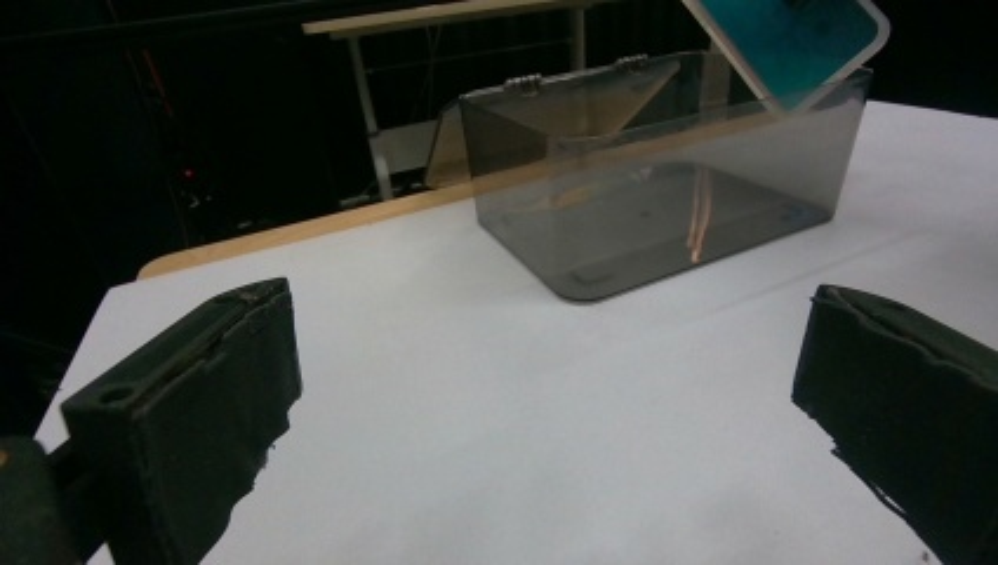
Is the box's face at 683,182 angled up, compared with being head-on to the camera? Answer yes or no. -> No
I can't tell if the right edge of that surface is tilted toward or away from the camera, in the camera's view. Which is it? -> Away
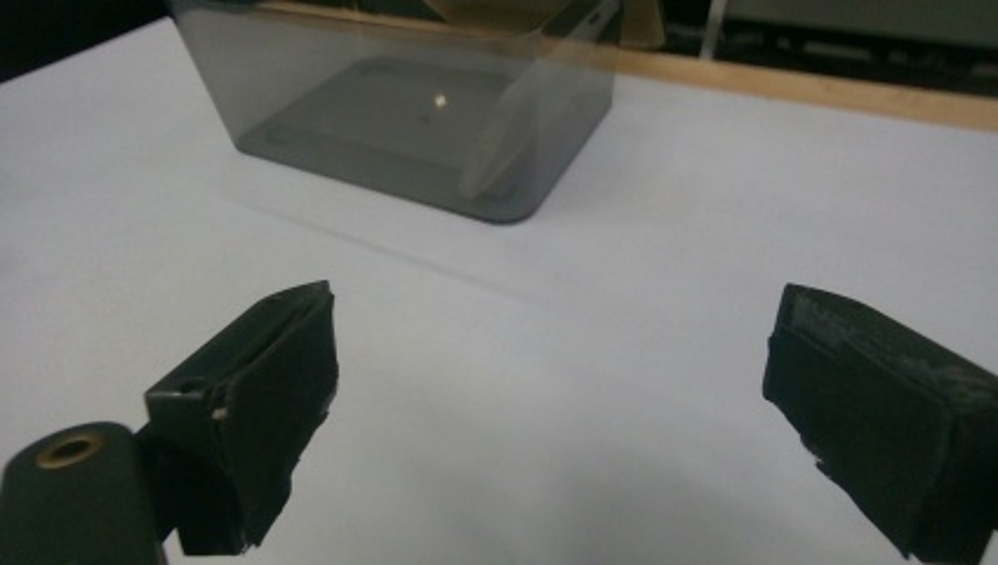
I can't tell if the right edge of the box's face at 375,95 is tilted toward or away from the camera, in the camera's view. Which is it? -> Toward
